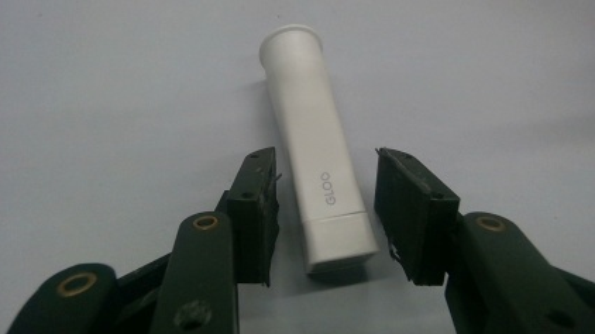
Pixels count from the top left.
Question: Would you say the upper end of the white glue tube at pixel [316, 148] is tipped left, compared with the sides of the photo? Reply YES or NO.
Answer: YES

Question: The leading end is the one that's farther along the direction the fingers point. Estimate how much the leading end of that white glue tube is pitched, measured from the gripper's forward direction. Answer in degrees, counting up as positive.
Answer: 45

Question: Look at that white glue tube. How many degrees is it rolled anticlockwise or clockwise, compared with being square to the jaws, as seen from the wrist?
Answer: 15 degrees anticlockwise

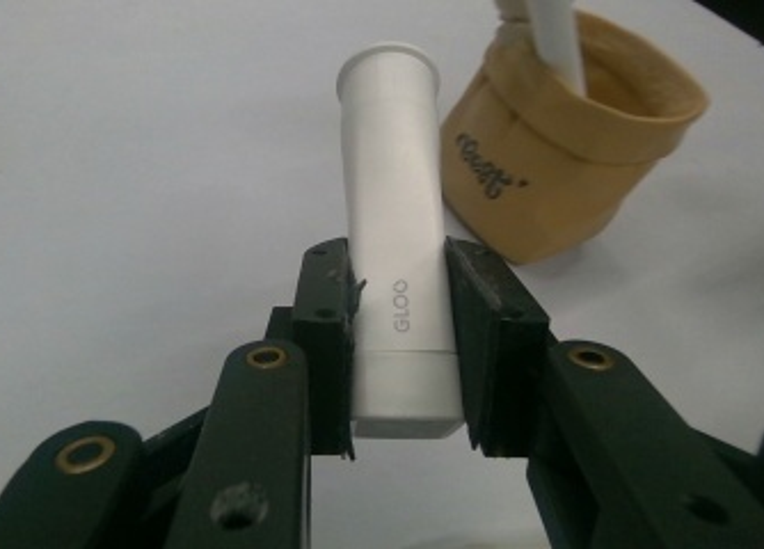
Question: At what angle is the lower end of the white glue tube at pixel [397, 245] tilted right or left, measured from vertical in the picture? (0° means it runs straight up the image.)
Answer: 4 degrees right

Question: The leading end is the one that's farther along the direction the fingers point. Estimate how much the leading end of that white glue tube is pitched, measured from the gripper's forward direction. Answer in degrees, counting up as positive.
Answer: 48

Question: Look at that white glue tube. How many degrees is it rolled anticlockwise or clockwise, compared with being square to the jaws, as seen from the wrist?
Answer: 2 degrees anticlockwise

